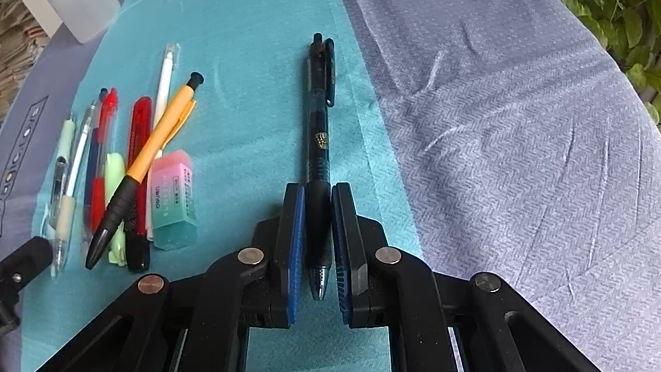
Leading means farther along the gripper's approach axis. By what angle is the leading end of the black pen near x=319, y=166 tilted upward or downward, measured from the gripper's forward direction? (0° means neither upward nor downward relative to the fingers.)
up by 36 degrees
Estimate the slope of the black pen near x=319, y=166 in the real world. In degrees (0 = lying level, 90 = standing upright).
1 degree
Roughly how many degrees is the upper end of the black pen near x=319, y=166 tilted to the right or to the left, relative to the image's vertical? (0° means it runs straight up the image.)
right by 1 degree
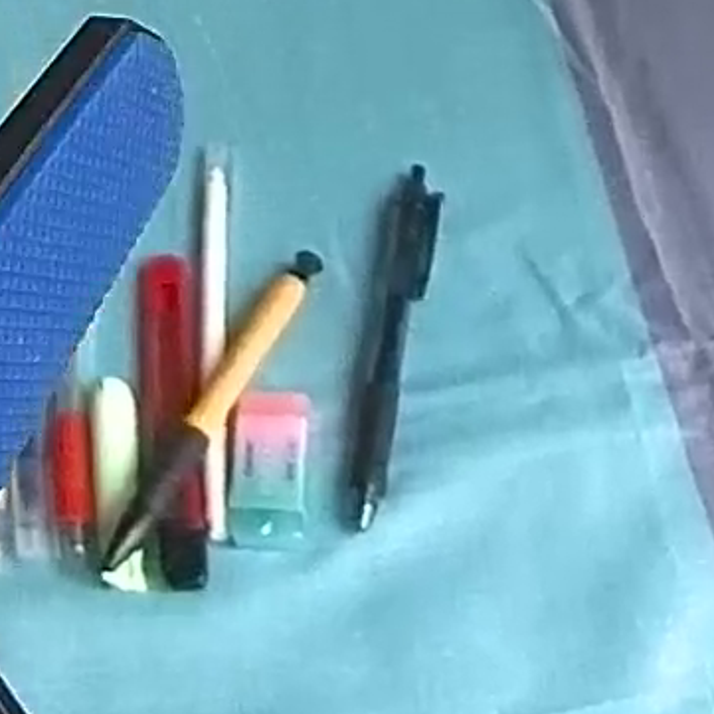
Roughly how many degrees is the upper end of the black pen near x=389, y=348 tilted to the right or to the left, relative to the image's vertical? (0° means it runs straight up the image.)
right by 10 degrees
